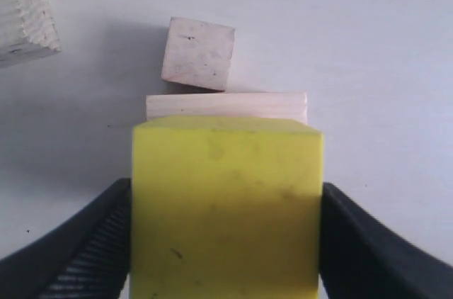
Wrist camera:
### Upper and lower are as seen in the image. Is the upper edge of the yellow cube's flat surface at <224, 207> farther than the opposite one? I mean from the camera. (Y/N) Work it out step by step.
Normal (right, down, forward): x=0.01, y=0.13, z=-0.99
Result: N

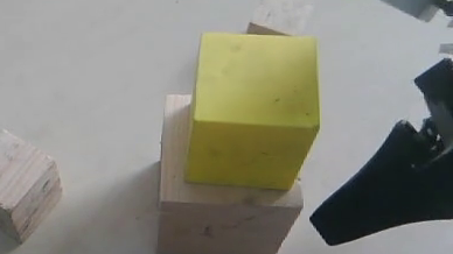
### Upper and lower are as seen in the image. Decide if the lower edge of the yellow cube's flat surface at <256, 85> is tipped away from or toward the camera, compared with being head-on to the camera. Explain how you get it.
Normal (right, down, forward): x=0.15, y=-0.59, z=-0.79
Result: Toward.

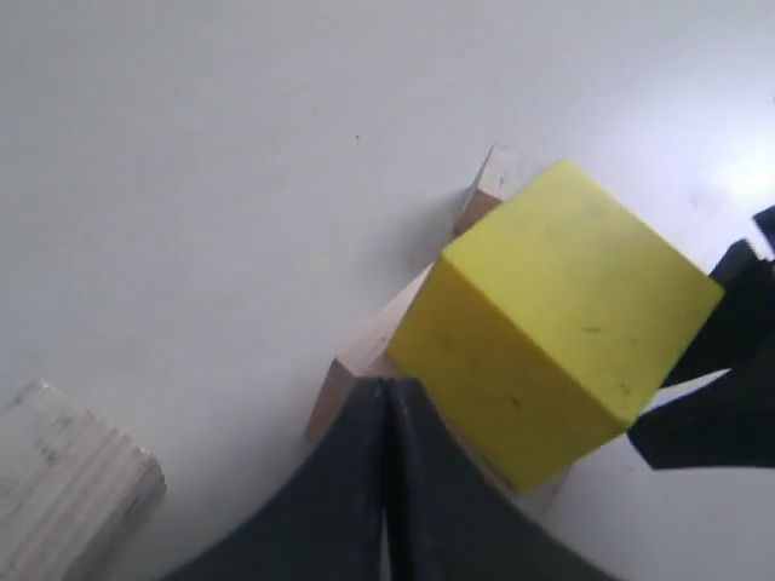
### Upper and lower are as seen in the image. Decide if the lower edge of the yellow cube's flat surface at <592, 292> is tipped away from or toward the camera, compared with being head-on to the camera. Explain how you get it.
Normal (right, down, forward): x=0.23, y=-0.50, z=-0.83
Result: Toward.

